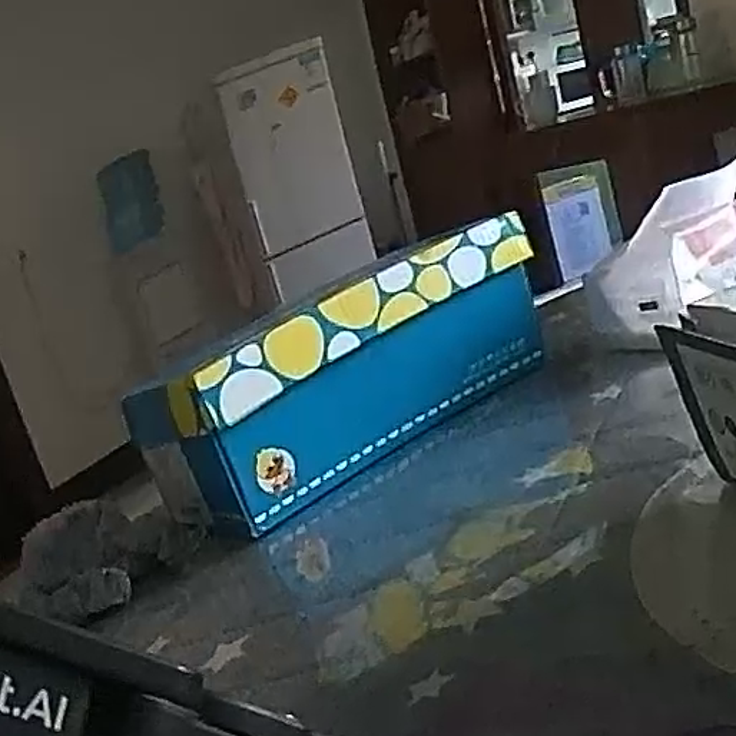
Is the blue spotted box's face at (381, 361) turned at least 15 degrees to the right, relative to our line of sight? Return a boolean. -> True
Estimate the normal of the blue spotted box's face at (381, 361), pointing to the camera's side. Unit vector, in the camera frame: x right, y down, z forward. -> x=0.50, y=0.04, z=-0.87
